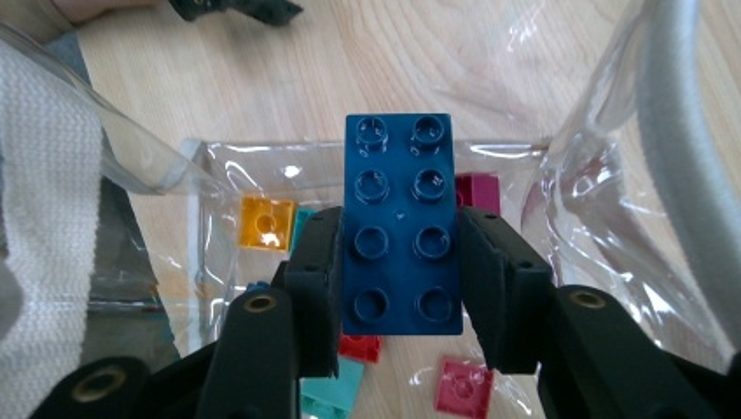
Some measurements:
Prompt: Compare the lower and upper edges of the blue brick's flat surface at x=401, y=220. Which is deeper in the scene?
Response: upper

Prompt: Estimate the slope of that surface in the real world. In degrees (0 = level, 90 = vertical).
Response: 10 degrees

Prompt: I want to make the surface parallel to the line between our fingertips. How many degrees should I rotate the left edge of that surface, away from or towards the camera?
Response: turn it towards the camera by 4 degrees

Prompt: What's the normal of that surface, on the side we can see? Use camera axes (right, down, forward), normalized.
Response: [-0.06, -0.26, -0.97]

